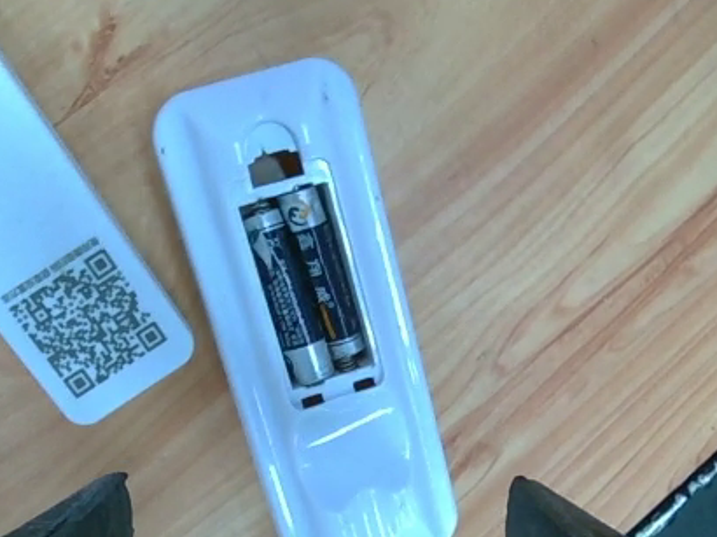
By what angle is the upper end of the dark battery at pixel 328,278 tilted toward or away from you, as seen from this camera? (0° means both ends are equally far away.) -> toward me by 9 deg
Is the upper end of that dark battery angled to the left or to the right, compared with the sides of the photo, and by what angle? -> to the left by 17 deg
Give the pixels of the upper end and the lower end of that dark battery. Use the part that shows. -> 300,187 and 355,367
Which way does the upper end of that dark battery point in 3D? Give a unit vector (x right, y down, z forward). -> (-0.28, -0.95, -0.15)
